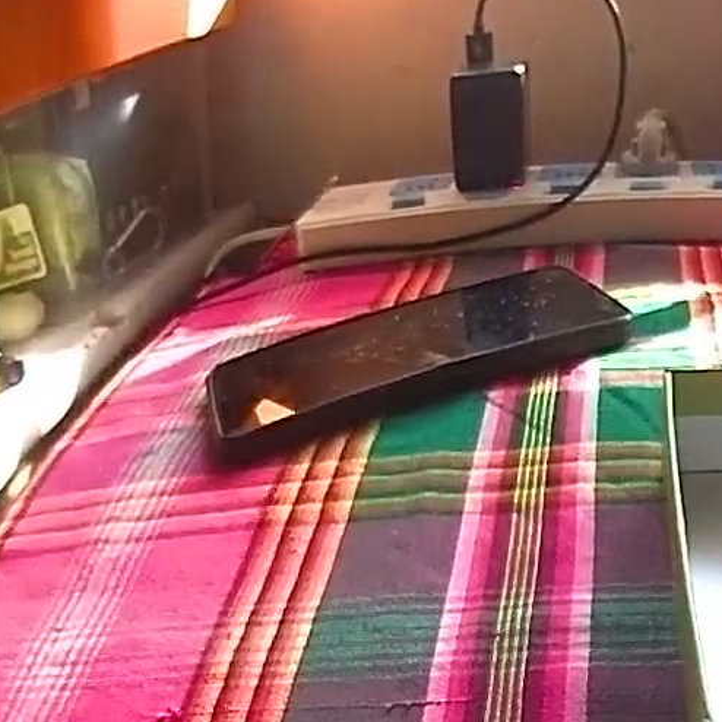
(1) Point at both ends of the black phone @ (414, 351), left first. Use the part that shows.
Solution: (210, 427) and (624, 291)
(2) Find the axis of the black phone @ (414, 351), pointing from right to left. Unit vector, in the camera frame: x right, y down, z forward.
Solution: [-0.94, 0.29, -0.17]
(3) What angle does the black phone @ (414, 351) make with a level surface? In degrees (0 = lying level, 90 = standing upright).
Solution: 0°
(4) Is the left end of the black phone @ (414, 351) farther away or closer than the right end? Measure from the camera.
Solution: closer
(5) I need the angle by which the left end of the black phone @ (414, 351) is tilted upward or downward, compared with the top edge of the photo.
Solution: downward by 18°
